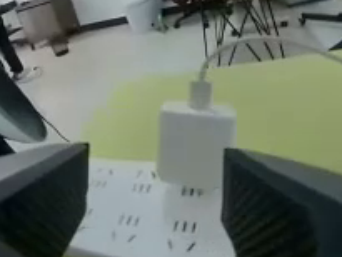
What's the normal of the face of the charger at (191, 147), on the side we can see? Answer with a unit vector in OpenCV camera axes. (-0.23, 0.32, -0.92)
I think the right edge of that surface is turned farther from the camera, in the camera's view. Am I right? no
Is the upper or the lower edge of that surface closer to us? the upper edge
